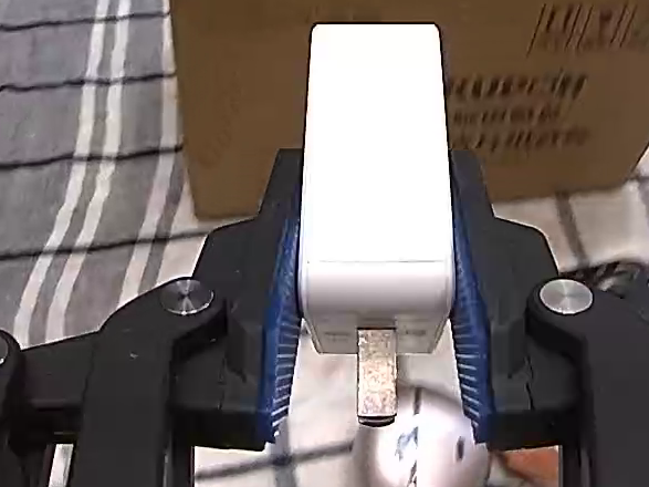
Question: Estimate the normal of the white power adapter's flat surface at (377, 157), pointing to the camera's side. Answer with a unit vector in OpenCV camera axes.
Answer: x=-0.03, y=-0.41, z=-0.91

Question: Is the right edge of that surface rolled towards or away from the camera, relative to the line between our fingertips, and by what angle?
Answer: Away from the camera by 1 degree.

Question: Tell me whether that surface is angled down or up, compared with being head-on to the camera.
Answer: Up.

